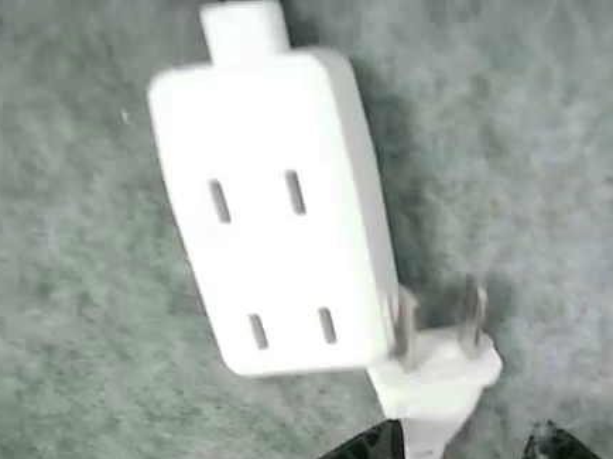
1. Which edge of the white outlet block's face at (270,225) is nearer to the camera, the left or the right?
the right edge
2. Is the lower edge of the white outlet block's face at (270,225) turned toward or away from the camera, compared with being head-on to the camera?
away from the camera
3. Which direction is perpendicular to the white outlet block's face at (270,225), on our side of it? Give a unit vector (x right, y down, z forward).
x=-0.29, y=0.32, z=-0.90
